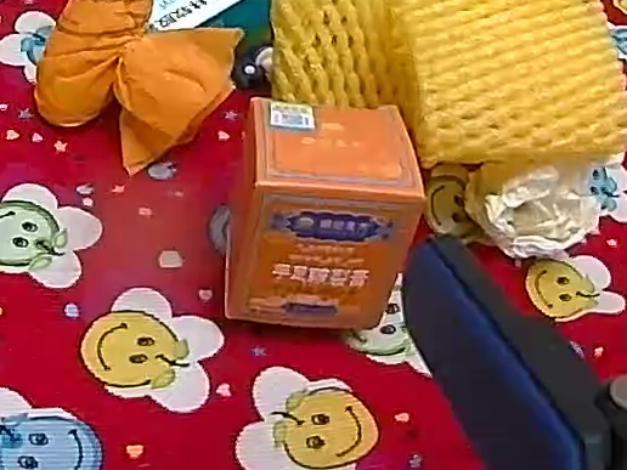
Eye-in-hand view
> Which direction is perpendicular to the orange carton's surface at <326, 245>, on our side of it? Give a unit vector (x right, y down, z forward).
[0.10, 0.60, -0.80]
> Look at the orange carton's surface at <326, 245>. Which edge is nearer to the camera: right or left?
left
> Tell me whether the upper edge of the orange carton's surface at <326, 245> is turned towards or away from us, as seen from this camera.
towards
